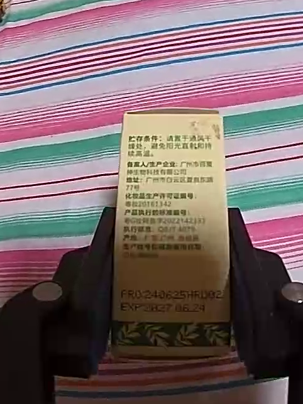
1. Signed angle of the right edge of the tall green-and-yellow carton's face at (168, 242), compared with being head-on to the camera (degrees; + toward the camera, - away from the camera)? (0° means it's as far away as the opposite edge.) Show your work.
Normal (right, down, forward): [-0.07, -0.28, -0.96]
Result: 2
